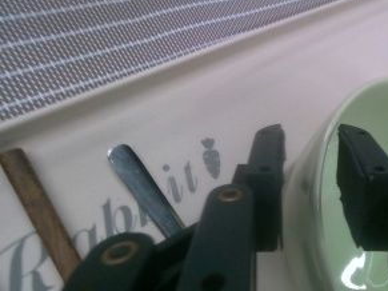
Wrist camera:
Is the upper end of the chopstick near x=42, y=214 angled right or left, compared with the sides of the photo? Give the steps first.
Ends: upper x=7, y=151; lower x=75, y=275
Result: Left.
